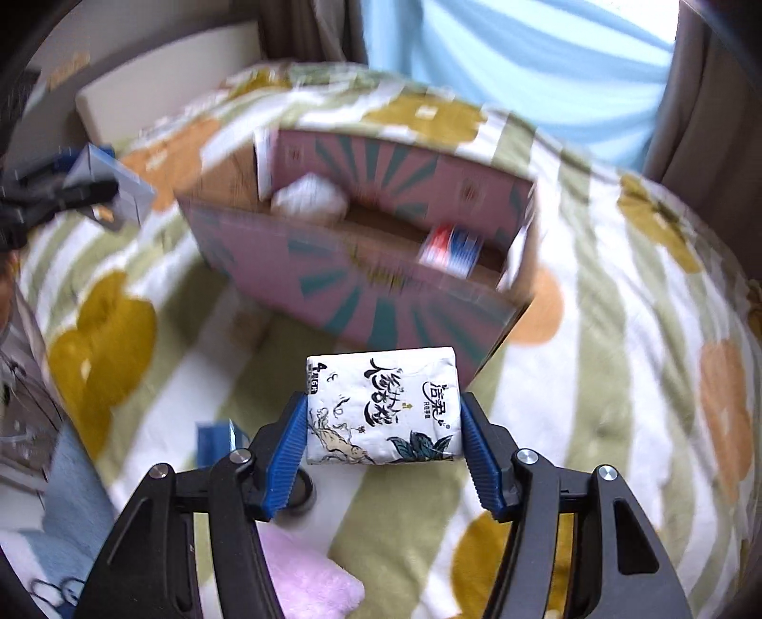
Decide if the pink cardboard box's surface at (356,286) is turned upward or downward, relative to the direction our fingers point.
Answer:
Down
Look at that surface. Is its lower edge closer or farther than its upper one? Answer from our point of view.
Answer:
Farther
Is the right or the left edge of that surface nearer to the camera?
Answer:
Right
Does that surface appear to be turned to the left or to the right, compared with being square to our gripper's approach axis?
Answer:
Left
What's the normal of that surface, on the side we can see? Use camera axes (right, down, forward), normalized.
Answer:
[-0.43, 0.70, -0.58]
